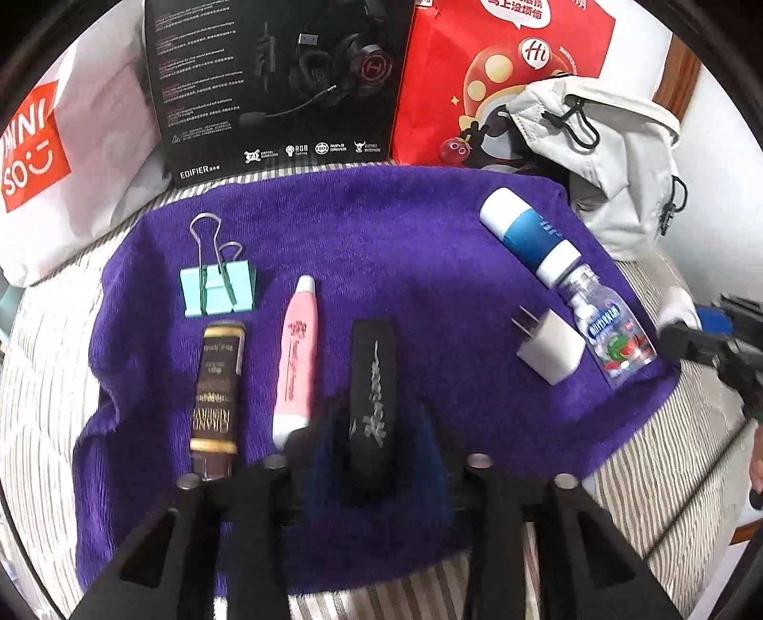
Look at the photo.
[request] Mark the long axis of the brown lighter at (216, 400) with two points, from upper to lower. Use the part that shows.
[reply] (227, 320) and (212, 481)
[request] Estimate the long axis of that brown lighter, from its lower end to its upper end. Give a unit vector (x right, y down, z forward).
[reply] x=-0.10, y=-0.83, z=0.55
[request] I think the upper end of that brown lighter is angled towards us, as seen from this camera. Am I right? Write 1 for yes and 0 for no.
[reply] 0
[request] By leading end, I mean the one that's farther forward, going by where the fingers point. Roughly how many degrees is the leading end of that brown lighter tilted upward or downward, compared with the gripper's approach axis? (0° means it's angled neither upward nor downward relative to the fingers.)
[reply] 45° up
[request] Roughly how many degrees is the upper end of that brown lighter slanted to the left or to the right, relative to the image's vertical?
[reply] 5° right
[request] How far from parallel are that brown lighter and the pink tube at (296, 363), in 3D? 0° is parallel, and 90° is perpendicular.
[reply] 5°
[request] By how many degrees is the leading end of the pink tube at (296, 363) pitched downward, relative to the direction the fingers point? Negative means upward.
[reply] -45
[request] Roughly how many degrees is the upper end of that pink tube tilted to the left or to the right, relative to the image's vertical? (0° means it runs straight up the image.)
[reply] 6° right
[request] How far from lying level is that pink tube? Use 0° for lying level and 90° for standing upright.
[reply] 0°
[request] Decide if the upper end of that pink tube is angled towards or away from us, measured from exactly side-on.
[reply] away
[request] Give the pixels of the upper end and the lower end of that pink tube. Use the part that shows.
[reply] (308, 275) and (288, 451)
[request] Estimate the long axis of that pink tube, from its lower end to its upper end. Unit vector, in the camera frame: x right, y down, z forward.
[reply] x=-0.02, y=-0.83, z=0.56
